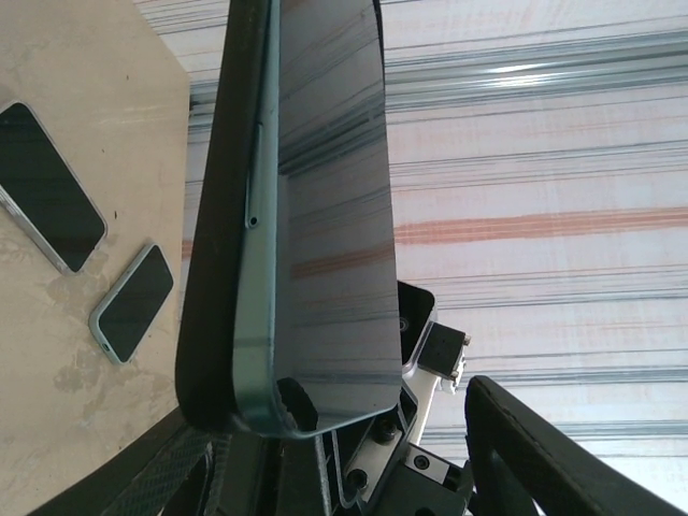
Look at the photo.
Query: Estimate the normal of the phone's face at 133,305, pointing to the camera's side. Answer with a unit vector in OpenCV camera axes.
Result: (0.99, -0.06, -0.13)
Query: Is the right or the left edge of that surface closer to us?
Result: The left edge.
